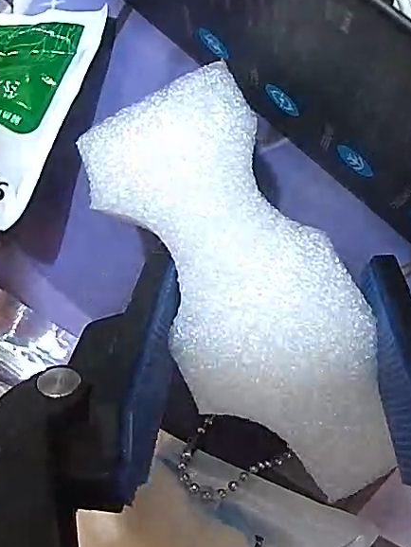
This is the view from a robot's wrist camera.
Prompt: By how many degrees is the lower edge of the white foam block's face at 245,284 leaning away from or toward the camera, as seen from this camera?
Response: 1° toward the camera.

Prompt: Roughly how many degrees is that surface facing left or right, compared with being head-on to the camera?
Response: 8° left.

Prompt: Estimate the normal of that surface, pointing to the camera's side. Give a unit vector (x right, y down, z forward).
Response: x=-0.20, y=-0.04, z=-0.98

